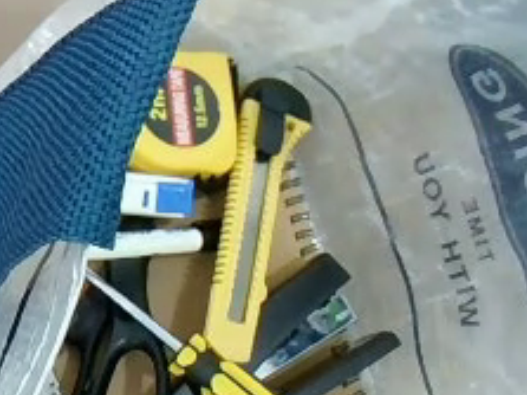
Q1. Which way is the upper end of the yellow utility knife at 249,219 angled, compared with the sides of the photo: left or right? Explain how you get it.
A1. Ends: upper 270,78; lower 224,360
Result: Right.

